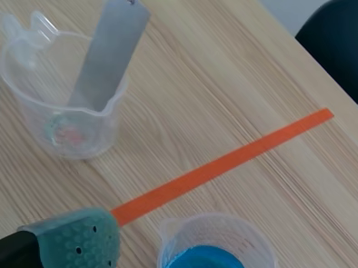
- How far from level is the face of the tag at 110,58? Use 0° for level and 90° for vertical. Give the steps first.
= Normal (right, down, forward): [-0.63, 0.14, -0.76]
Up: [0.16, -0.62, -0.76]
Result: 67 degrees.
